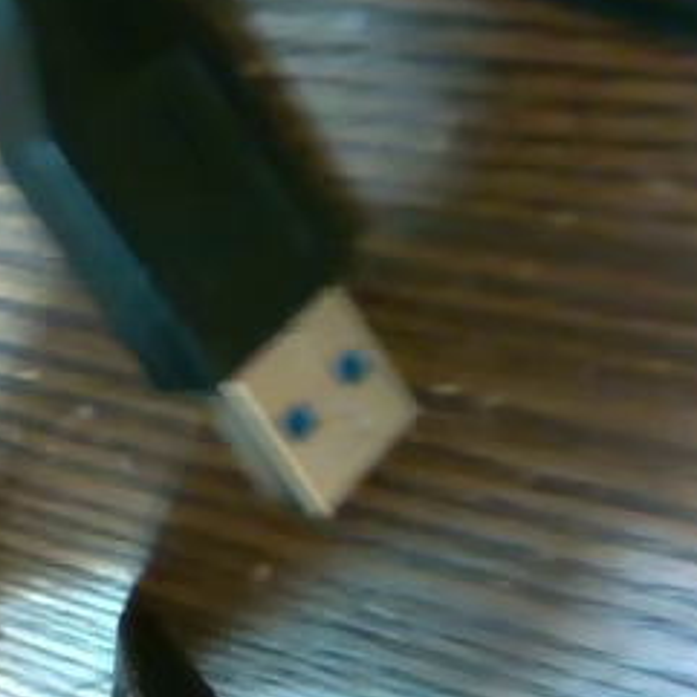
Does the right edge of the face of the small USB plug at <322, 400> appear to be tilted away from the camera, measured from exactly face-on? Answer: yes
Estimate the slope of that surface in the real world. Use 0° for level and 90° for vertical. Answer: 41°
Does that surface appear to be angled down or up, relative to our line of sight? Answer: down
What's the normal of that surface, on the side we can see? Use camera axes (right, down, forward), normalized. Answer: x=0.51, y=0.21, z=-0.83
